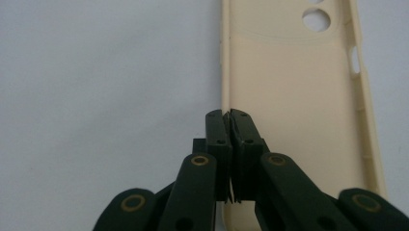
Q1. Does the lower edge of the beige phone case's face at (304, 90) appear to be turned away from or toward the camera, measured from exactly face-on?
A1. Toward the camera

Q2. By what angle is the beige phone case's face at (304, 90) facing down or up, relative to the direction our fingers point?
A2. Up by 29°

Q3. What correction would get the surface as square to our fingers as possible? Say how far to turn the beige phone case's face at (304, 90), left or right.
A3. 0°

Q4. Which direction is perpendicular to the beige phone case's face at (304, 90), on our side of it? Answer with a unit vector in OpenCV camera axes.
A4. x=0.00, y=-0.21, z=-0.98

